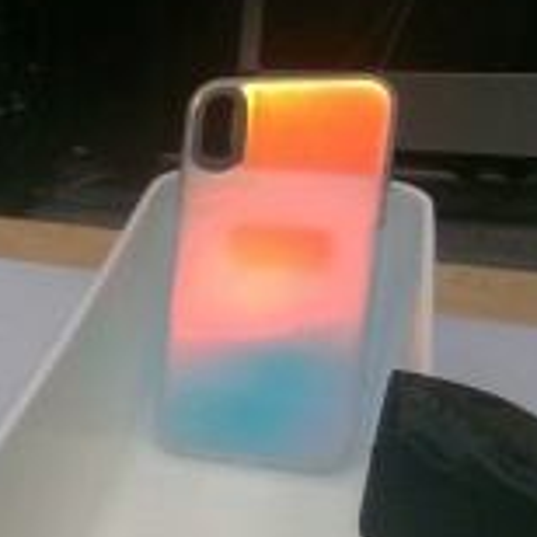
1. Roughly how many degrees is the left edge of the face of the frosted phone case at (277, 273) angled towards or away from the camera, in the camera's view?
Towards by 2 degrees
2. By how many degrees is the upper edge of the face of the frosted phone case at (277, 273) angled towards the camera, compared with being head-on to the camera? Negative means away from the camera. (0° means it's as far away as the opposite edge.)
-3
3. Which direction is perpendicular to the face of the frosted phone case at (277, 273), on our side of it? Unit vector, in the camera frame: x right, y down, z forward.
x=0.03, y=-0.05, z=-1.00
